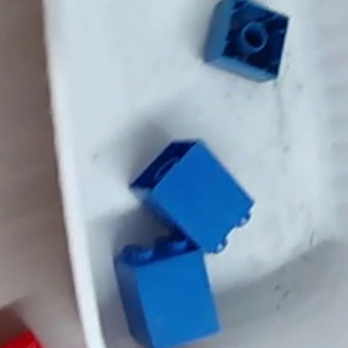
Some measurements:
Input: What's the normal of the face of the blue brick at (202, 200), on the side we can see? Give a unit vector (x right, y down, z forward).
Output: (0.44, 0.00, -0.90)
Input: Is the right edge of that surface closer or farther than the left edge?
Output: farther
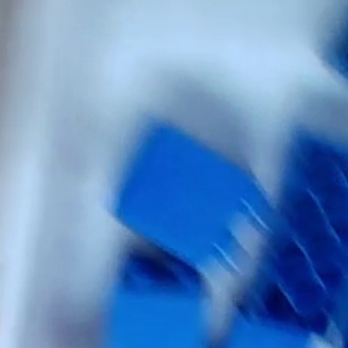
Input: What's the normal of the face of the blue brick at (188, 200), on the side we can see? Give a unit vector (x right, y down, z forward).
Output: (0.05, 0.11, -0.99)
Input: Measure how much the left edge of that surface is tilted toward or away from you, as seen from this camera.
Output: toward by 4 degrees
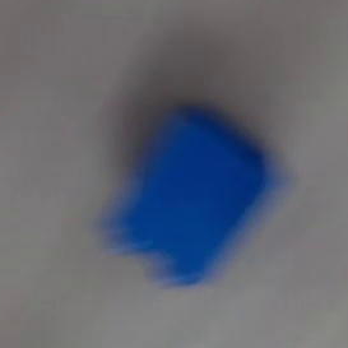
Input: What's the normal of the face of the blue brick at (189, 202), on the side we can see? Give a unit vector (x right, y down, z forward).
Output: (-0.16, 0.12, -0.98)
